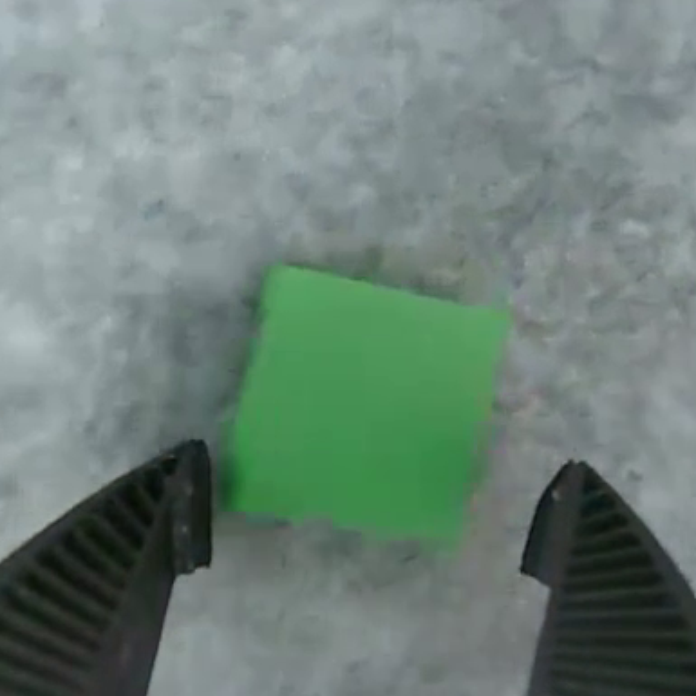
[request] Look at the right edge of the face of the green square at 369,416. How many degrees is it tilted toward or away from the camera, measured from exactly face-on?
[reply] 16° away from the camera.
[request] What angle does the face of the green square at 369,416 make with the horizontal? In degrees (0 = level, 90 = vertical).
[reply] 1°.
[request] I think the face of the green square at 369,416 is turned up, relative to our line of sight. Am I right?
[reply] Nope.
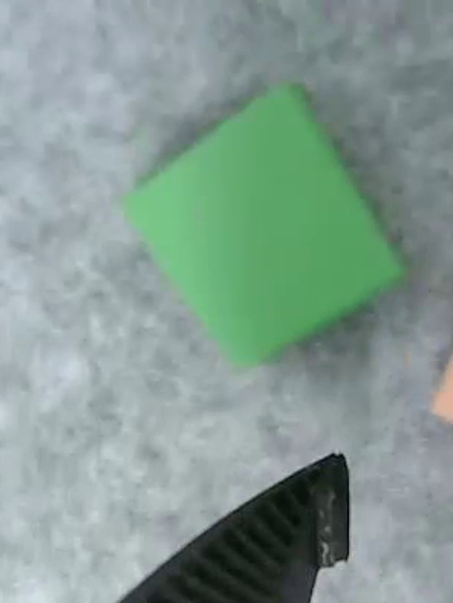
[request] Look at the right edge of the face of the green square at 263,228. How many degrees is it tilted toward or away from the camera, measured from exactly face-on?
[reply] 14° toward the camera.
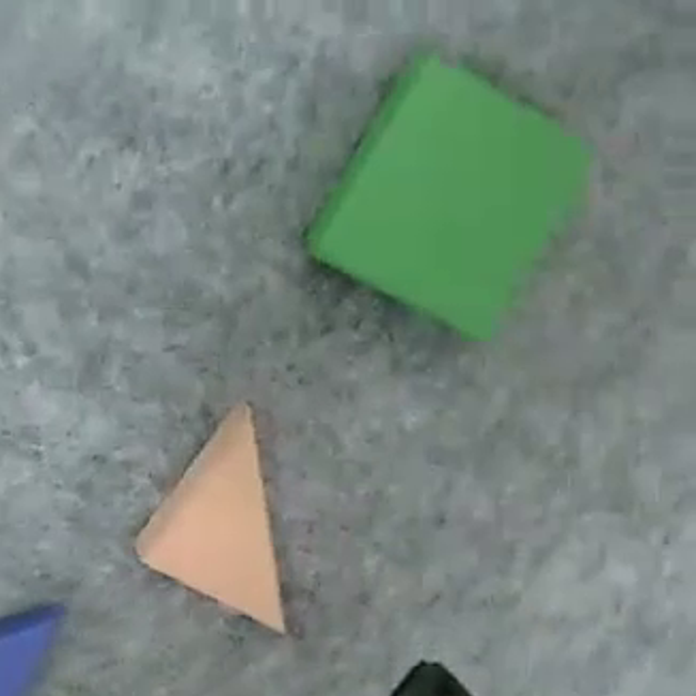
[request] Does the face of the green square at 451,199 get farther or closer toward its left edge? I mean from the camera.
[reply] Closer.
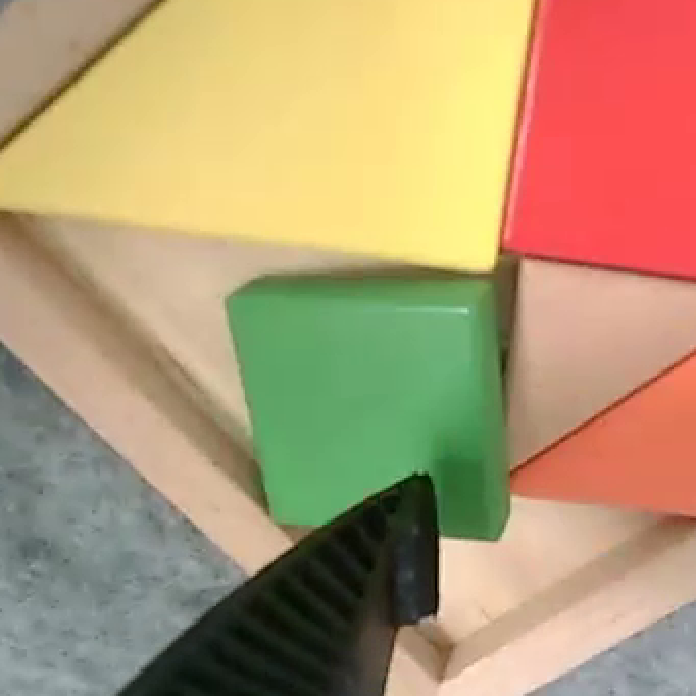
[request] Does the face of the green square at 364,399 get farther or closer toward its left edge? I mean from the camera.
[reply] Farther.
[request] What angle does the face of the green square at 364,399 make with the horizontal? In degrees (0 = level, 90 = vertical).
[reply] 12°.
